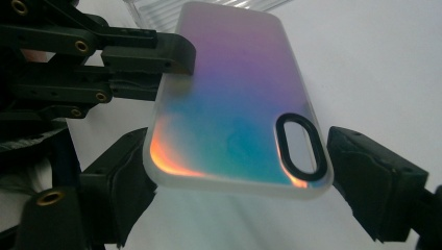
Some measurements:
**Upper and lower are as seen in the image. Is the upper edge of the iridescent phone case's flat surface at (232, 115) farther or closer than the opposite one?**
farther

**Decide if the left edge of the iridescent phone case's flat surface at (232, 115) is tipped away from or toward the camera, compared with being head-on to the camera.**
toward

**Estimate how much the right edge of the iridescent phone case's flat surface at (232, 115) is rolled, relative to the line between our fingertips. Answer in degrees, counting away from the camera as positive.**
4

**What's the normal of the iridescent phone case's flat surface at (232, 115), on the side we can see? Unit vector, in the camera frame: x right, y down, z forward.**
[0.08, -0.62, -0.78]

